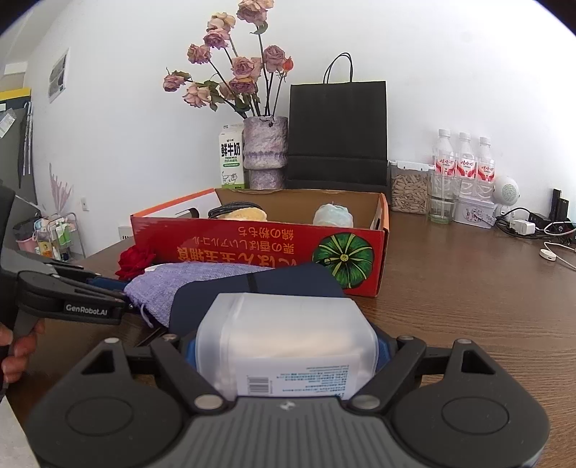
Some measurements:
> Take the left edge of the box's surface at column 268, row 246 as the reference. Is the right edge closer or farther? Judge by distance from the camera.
closer
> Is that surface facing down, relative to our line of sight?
yes
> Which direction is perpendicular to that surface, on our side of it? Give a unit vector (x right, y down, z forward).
(-0.30, 0.34, -0.89)
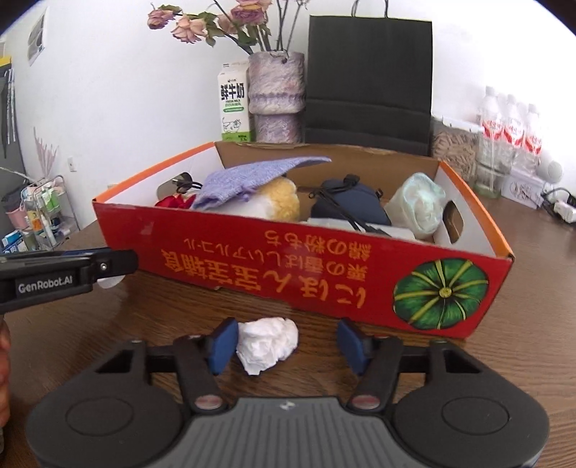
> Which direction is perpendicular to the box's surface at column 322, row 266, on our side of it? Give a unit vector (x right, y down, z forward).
(-0.30, 0.52, -0.80)
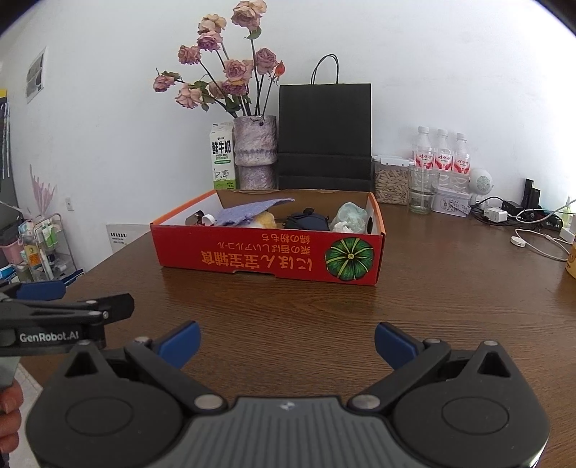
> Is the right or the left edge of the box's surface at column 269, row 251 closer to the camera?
right
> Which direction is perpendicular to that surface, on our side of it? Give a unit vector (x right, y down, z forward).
(-0.21, 0.41, -0.89)
